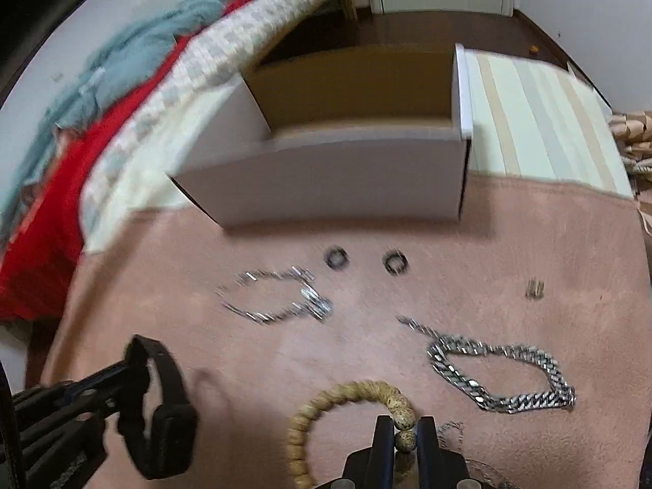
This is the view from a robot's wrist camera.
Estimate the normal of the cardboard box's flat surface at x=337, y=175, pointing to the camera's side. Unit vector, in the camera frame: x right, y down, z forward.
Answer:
[-0.16, 0.86, -0.49]
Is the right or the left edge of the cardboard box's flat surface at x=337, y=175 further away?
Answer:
The left edge
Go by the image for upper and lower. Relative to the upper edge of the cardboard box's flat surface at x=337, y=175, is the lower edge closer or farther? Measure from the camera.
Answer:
Farther
